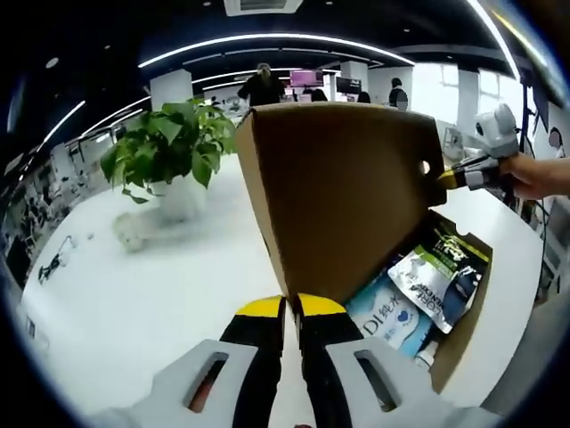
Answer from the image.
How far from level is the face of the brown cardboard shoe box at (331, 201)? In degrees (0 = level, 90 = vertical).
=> 75 degrees
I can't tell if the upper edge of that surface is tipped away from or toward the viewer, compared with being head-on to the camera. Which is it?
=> toward
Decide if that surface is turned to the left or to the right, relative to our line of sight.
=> right
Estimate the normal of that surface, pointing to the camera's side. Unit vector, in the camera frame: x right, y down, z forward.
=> x=0.53, y=0.21, z=-0.82
